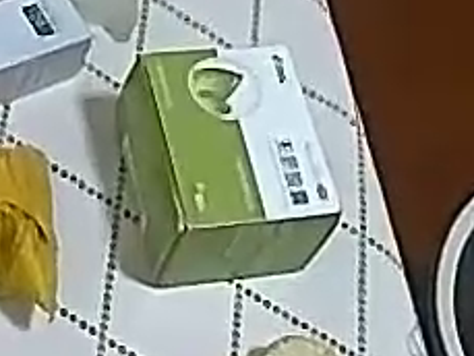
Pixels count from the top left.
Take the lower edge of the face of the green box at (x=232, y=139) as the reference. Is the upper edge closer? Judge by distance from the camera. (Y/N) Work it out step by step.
Normal (right, down, forward): (0.25, -0.46, -0.85)
Result: N
